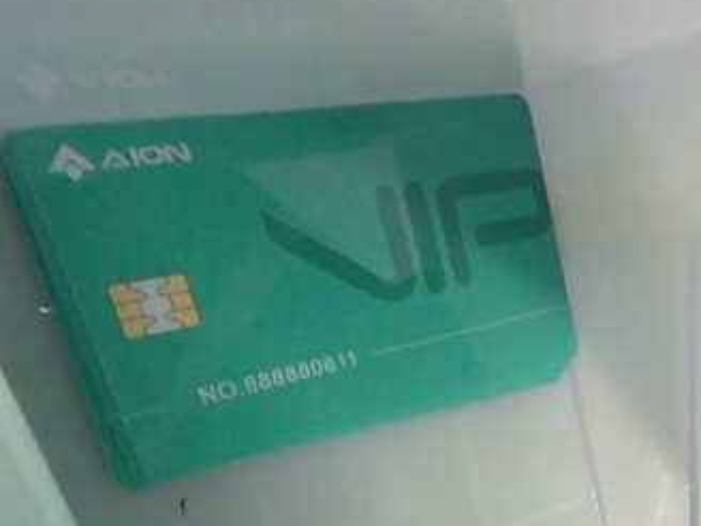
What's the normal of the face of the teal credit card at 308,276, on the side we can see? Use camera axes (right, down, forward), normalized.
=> (0.33, -0.05, -0.94)
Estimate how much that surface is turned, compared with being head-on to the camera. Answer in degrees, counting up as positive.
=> 2
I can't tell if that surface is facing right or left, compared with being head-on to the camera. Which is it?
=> right
